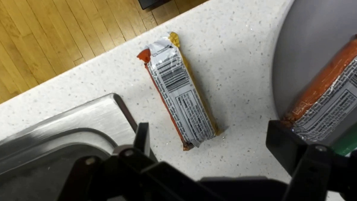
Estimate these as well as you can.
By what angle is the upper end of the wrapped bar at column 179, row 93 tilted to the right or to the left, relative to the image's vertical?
25 degrees to the left
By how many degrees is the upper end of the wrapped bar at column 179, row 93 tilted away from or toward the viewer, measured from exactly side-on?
9 degrees toward the viewer
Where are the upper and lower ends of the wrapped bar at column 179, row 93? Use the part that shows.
column 154, row 40 and column 203, row 144
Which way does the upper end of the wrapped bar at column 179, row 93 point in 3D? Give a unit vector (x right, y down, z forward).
[-0.42, -0.89, -0.17]
